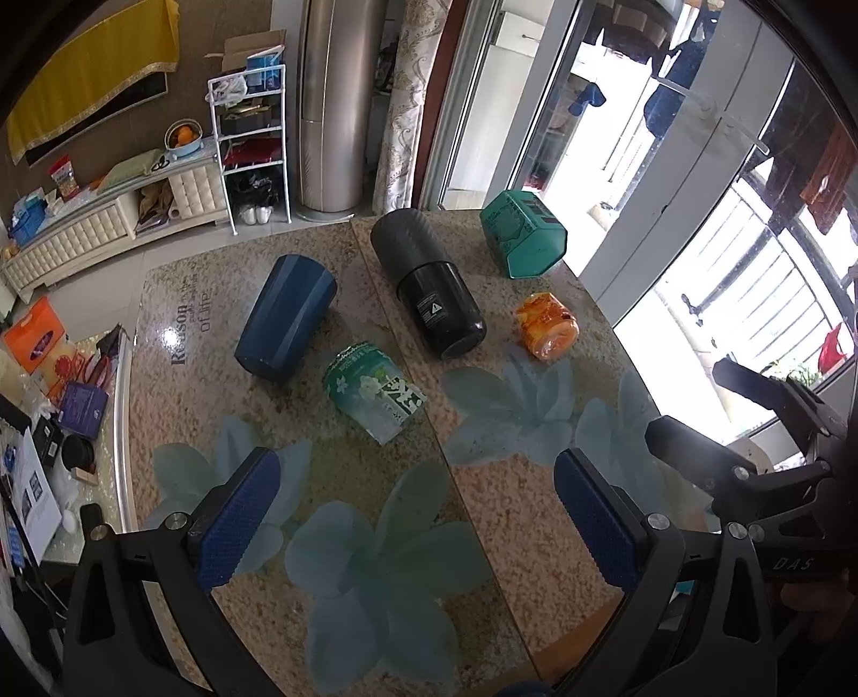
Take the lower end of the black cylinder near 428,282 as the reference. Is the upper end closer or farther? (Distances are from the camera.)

Farther.

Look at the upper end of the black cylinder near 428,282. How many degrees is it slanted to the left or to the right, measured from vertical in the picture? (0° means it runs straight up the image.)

Left by 29°.

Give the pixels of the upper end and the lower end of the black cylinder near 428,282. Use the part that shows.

389,213 and 466,352

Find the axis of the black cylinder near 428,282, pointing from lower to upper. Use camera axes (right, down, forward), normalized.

x=-0.42, y=-0.85, z=0.33

